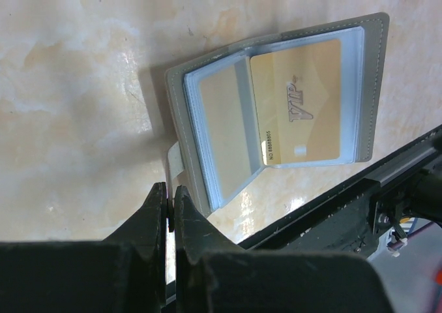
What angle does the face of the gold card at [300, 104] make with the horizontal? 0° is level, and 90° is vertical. 47°
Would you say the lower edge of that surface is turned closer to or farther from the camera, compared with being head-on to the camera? farther
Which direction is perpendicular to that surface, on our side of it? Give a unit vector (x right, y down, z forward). (-0.12, 0.46, -0.88)
